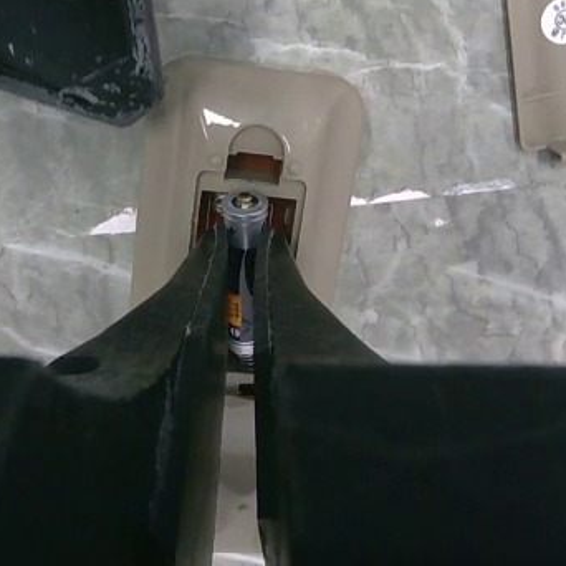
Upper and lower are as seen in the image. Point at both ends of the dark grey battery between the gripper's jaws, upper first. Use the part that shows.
x=246, y=192 and x=238, y=367
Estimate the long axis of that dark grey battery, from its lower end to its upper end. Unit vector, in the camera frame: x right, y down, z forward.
x=0.06, y=-0.85, z=-0.53
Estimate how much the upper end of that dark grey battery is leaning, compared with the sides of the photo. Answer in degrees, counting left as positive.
-3
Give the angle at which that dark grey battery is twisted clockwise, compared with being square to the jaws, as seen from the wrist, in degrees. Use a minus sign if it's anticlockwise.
4
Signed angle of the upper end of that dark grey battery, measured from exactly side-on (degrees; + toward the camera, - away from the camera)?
32
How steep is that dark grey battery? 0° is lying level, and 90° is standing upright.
6 deg
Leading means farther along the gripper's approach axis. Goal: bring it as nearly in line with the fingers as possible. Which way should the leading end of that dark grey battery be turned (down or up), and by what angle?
Turn it down by 61 deg
